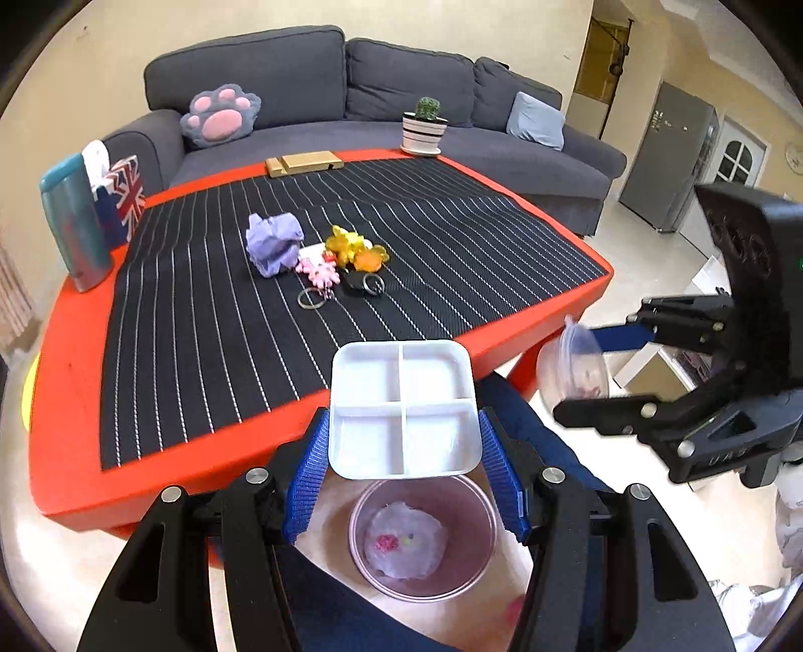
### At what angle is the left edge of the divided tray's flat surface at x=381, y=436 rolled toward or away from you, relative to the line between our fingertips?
Toward by 5 deg.

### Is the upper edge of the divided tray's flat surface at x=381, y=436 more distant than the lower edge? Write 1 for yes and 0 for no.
1

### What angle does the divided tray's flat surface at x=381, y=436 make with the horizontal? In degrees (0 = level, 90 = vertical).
7 deg.

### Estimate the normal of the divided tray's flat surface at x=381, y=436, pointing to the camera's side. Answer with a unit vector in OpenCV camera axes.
(0.09, -0.60, -0.80)

